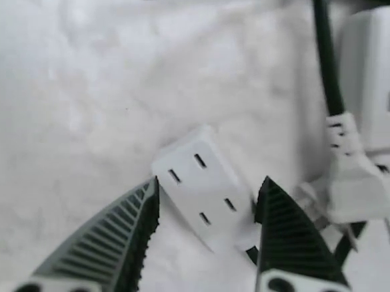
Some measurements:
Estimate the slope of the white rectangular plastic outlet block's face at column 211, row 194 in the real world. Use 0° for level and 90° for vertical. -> 2 deg
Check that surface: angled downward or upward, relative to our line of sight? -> down
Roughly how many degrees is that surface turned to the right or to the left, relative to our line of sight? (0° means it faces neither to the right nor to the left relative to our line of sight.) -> 3 deg right
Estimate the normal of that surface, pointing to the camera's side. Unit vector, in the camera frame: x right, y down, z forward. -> (0.00, 0.38, -0.93)
